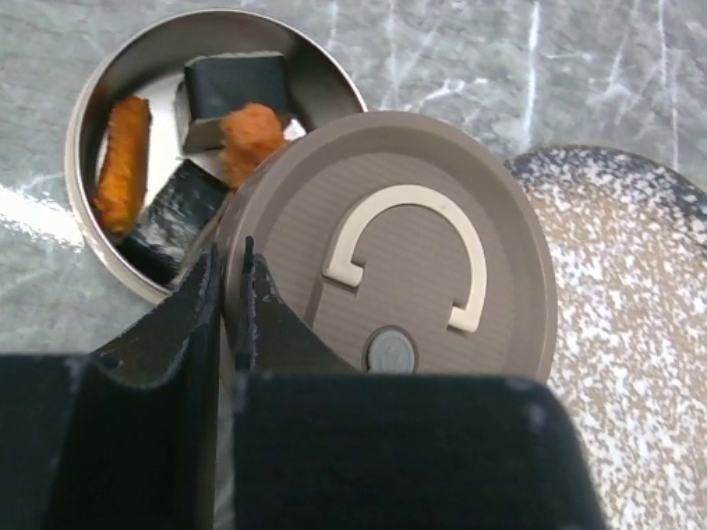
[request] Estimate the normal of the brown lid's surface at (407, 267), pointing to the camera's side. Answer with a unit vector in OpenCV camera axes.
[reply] x=0.44, y=-0.06, z=-0.90
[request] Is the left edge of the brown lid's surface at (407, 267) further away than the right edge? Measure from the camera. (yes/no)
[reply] No
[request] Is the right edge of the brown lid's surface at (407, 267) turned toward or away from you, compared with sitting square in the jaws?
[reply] Away
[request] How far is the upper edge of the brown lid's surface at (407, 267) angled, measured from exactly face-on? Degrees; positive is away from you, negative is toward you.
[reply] 4
